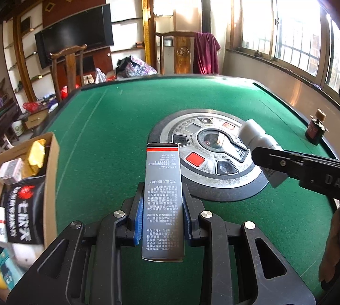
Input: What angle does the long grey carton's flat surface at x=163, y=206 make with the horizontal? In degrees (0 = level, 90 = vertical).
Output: 11°
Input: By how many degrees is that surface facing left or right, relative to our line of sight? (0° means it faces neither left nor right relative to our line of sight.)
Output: 2° left
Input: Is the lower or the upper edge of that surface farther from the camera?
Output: upper
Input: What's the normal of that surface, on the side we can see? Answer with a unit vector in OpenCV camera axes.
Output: (0.01, -0.56, -0.83)
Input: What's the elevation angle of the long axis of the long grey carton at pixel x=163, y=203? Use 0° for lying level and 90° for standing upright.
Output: 11°
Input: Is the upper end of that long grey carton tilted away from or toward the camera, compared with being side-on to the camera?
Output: away
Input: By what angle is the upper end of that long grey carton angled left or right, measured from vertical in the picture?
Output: 1° right
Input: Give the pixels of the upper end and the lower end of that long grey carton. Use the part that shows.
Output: x=163, y=142 and x=162, y=262
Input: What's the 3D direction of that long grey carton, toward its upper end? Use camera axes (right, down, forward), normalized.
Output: (-0.02, -0.82, 0.57)
